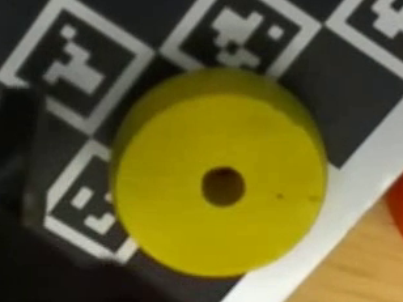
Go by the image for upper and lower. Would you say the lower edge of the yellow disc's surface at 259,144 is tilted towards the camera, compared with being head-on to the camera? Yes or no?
no

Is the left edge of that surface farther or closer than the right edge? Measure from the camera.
closer

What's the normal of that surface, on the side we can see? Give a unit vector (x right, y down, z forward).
(0.07, 0.50, -0.86)

